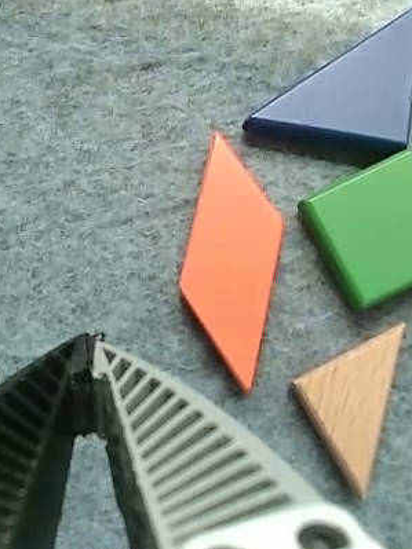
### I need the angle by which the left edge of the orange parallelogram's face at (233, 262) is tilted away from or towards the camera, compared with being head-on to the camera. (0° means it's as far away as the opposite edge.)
5° towards.

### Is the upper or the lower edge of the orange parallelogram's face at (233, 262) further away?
Upper.

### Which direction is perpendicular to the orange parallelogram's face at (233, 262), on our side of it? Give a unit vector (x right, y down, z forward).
x=0.04, y=-0.17, z=-0.98

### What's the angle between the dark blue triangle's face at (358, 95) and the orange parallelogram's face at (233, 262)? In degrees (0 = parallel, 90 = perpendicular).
1°.

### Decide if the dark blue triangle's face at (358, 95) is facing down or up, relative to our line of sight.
Up.

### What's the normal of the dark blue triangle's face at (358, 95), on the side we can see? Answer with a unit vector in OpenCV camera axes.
x=0.05, y=-0.17, z=-0.98

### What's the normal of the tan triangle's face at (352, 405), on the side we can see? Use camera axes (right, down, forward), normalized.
x=0.06, y=-0.18, z=-0.98

